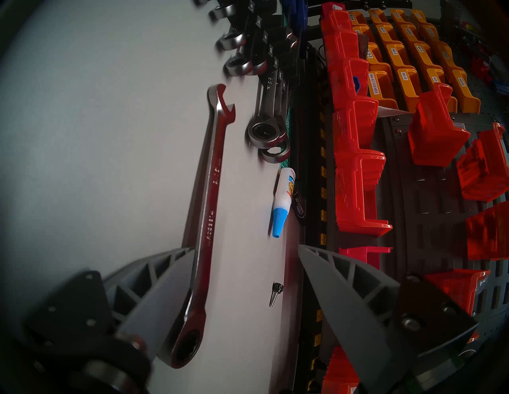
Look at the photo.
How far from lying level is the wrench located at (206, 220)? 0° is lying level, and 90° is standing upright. 3°
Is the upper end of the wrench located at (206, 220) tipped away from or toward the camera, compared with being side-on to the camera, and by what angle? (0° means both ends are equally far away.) away by 16°
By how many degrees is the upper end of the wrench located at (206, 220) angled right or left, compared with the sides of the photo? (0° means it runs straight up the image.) right by 7°
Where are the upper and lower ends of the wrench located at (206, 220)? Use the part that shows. (227, 85) and (191, 369)
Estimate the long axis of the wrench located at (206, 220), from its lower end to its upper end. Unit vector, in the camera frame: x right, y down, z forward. x=0.06, y=-0.95, z=0.31
